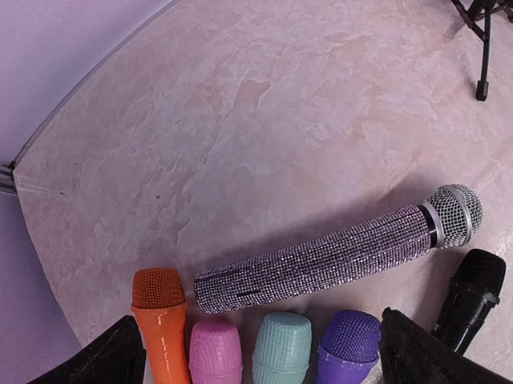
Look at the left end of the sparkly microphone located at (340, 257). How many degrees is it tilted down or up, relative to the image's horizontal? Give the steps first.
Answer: Ends: left (196, 298); right (480, 201)
Result: down by 19 deg
